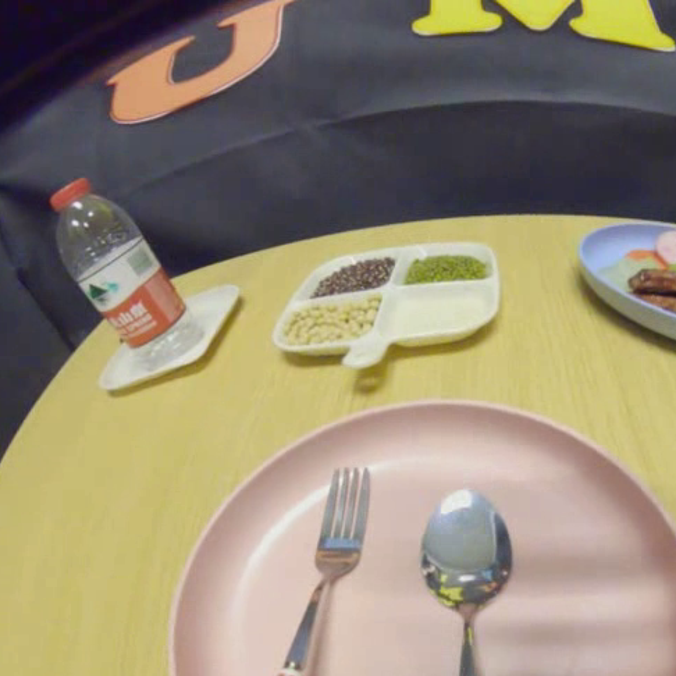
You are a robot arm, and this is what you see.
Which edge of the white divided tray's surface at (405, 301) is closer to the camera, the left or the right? right
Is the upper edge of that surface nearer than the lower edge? no
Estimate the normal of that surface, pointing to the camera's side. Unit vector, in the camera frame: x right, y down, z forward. [-0.27, -0.78, -0.56]
